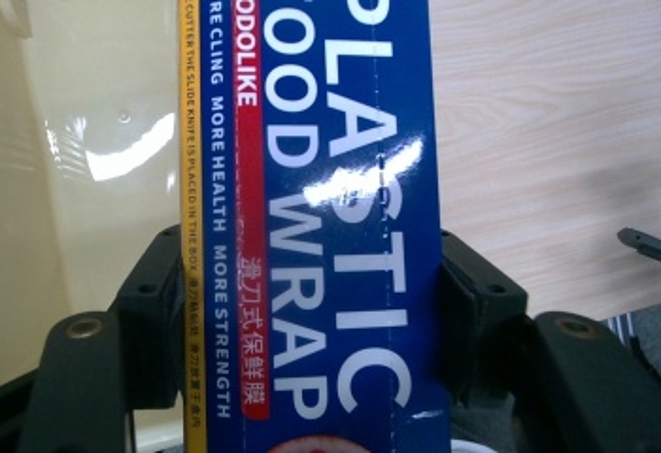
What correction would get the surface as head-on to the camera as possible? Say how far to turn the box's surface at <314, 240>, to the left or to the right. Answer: Turn it 11° left.
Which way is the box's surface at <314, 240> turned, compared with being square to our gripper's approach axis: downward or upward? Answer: Up.
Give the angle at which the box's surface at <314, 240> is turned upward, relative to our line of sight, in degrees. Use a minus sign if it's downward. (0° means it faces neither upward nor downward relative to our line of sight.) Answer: 2
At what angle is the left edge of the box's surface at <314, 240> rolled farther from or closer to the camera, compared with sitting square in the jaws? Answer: 4° closer.
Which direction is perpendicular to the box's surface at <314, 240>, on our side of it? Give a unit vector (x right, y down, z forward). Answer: x=0.23, y=-0.07, z=-0.97
